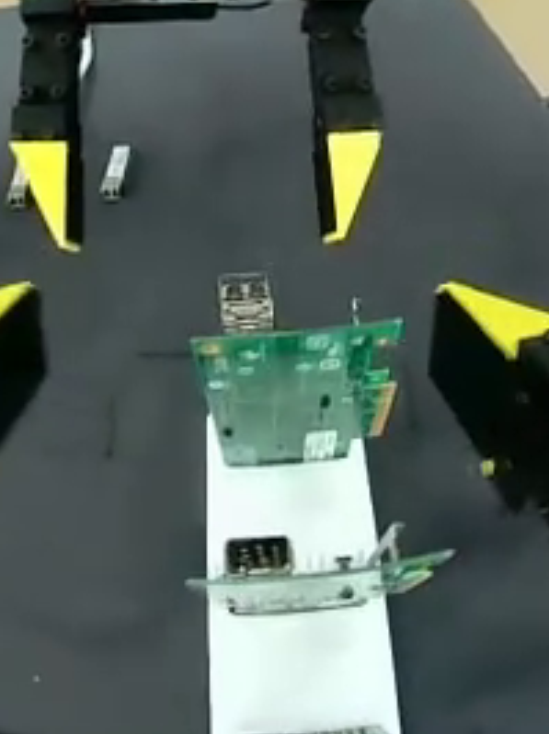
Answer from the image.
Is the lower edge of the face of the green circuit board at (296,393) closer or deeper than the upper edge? Deeper
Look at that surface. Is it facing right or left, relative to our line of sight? Right
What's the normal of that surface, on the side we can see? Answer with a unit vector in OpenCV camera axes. (0.08, 0.87, -0.49)
